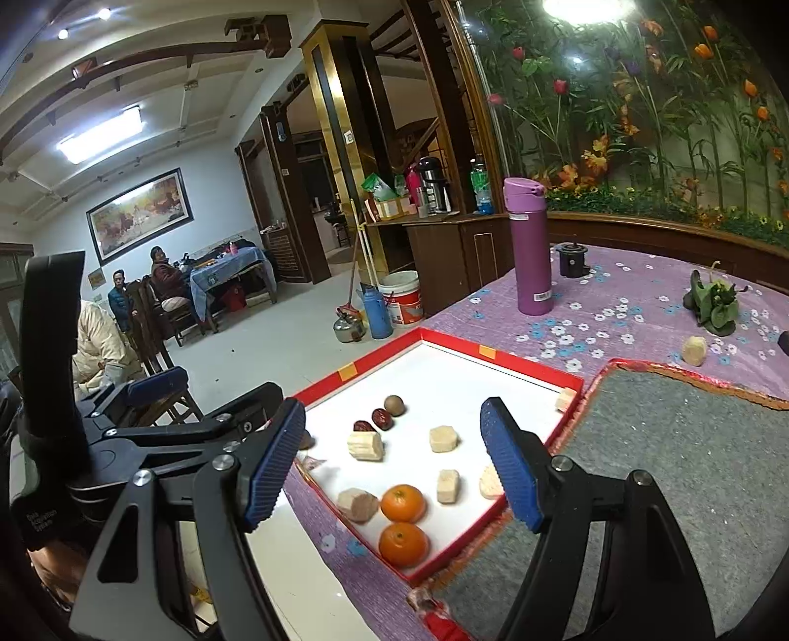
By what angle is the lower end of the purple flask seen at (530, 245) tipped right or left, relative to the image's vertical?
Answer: Right by 7 degrees
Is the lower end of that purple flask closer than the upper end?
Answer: No
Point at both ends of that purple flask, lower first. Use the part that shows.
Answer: (536, 315) and (520, 176)
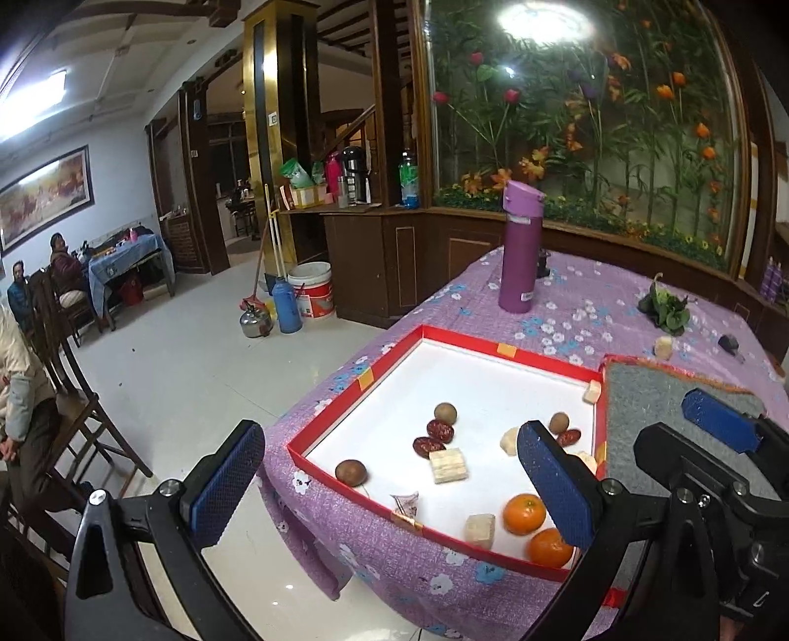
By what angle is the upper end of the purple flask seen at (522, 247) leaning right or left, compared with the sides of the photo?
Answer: Right by 5 degrees
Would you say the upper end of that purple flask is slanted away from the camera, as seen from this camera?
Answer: No
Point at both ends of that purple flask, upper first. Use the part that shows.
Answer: (525, 181) and (514, 313)
